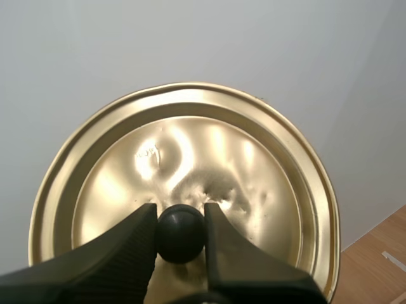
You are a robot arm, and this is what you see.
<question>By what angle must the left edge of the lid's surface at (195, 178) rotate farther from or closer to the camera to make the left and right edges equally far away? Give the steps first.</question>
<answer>Normal (right, down, forward): (-0.06, -0.12, -0.99)
Result: turn it closer to the camera by 5°</answer>
